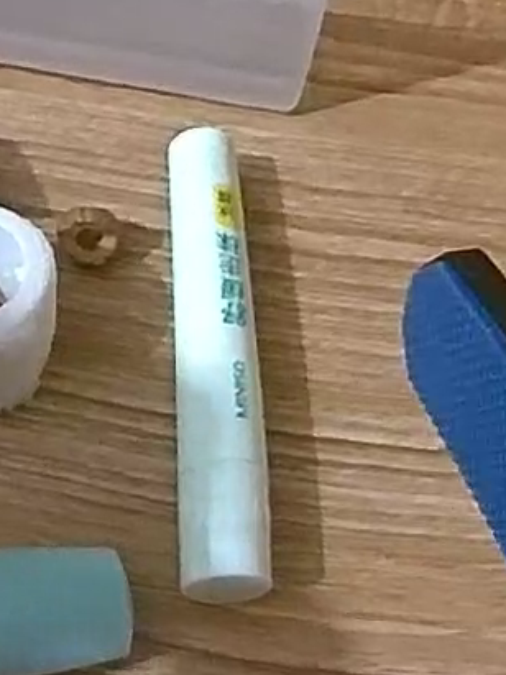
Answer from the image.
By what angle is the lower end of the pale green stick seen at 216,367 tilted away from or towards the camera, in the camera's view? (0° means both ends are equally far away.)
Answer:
towards the camera by 33 deg
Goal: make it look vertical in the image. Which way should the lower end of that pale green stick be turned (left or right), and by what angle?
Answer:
turn it left by 4 deg
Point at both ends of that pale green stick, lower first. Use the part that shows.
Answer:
227,604 and 197,128
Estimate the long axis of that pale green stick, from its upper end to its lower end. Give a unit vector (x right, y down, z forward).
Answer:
x=0.10, y=0.84, z=-0.53
